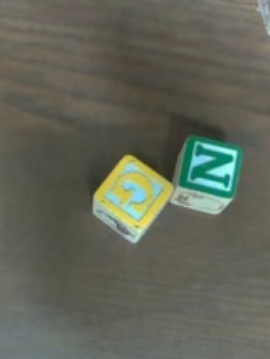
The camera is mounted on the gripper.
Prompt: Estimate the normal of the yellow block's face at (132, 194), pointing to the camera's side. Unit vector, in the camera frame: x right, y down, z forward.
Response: x=0.10, y=-0.31, z=-0.95

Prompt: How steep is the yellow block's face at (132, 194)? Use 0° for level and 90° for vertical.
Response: 1°

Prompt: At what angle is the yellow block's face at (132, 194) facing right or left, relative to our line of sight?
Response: 6° right

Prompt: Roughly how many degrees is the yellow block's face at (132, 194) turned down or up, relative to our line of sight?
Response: 16° up

